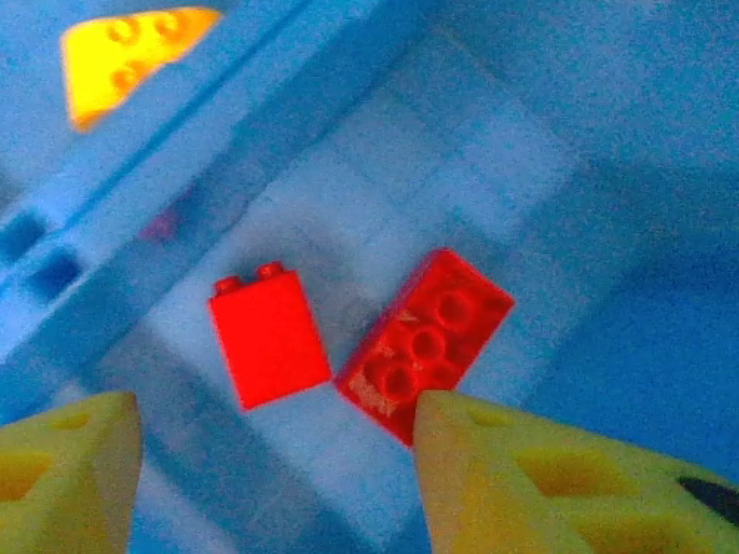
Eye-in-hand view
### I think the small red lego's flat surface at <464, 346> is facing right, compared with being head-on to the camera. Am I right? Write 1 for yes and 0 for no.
1

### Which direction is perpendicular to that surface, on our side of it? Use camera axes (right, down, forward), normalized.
x=0.20, y=-0.01, z=-0.98

